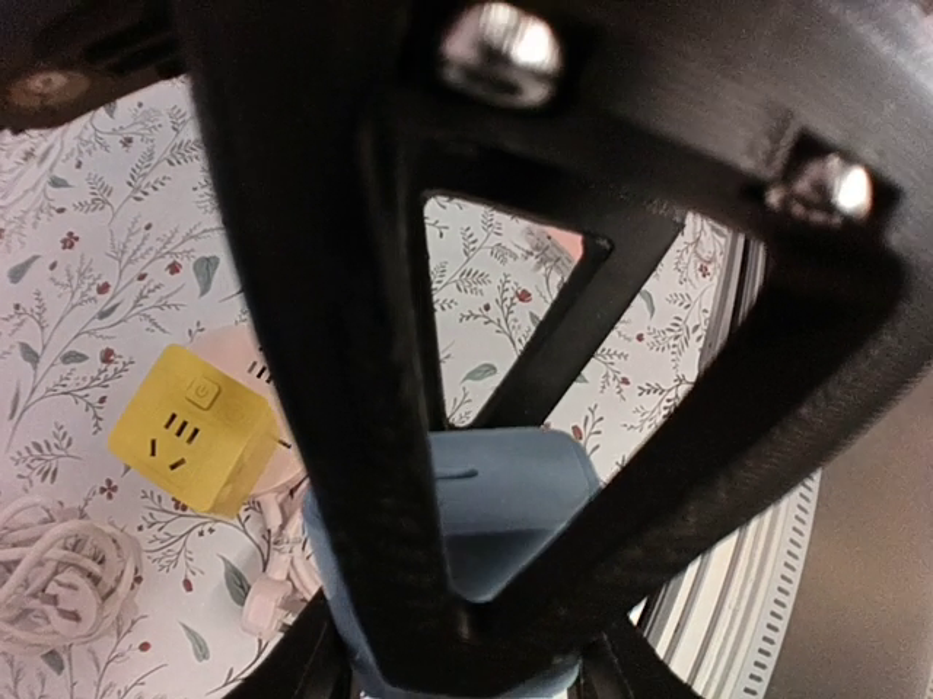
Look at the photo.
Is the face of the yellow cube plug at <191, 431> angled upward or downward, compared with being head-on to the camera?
Up.
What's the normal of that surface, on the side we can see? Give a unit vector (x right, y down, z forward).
[0.25, -0.37, -0.90]
